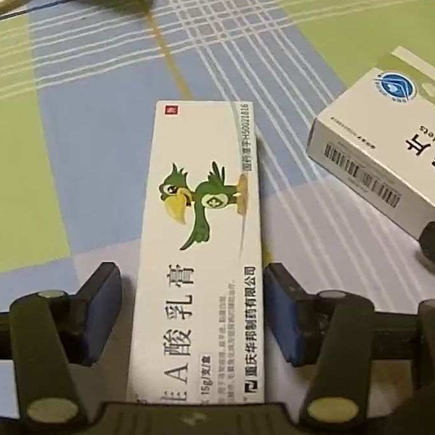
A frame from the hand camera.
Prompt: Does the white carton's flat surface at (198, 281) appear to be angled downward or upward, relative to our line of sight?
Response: Up

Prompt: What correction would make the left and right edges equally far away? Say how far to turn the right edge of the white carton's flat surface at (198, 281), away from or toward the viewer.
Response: Turn it 2 degrees away from the viewer

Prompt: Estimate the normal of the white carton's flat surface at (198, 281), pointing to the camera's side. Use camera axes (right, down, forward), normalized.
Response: (0.00, -0.50, -0.86)

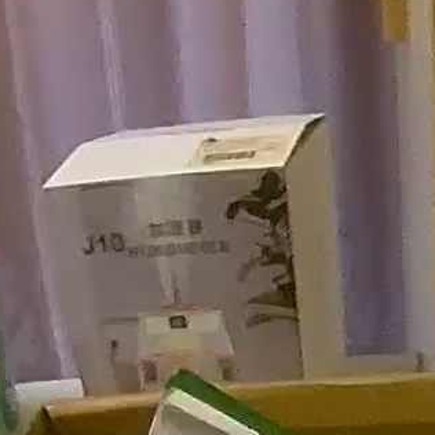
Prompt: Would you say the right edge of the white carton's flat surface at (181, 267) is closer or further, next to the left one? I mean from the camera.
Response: Closer

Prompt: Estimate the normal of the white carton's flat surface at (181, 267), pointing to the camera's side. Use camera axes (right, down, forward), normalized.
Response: (-0.26, 0.28, -0.92)

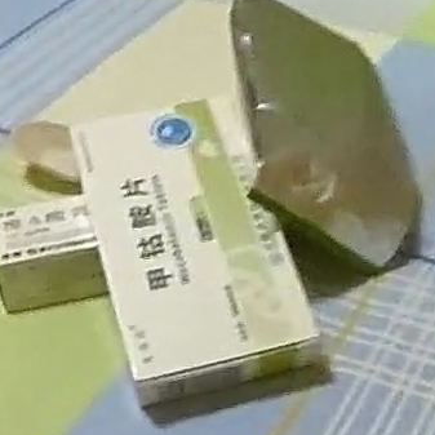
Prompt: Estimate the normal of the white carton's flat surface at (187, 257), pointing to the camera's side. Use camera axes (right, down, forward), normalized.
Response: (0.03, -0.52, -0.85)

